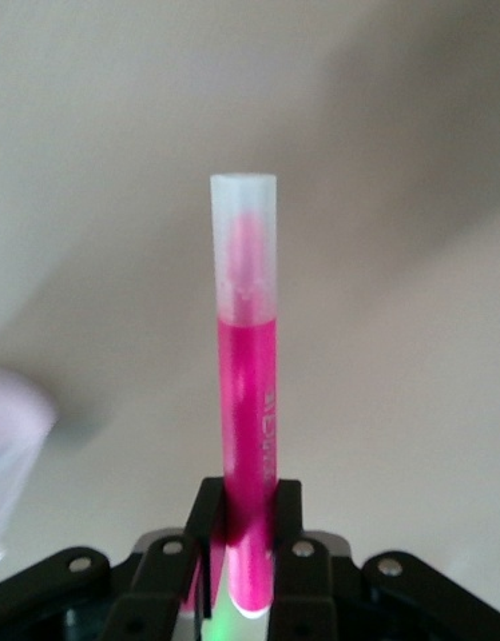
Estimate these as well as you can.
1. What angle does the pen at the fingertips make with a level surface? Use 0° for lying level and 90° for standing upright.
29 degrees
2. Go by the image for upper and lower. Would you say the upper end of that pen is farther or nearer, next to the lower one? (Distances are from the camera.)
nearer
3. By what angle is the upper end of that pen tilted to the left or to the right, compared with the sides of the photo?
1 degree to the left
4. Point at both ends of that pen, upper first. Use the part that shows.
(x=244, y=174) and (x=251, y=616)
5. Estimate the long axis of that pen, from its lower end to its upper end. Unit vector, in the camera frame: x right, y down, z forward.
x=-0.01, y=-0.97, z=-0.26
